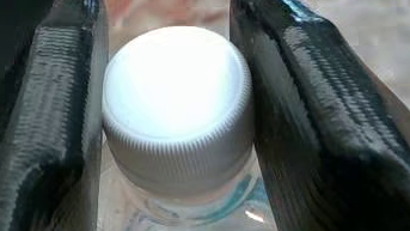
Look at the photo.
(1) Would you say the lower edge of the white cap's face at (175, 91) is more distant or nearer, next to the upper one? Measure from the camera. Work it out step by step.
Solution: Normal (right, down, forward): [-0.07, -0.58, -0.81]
Result: Nearer.
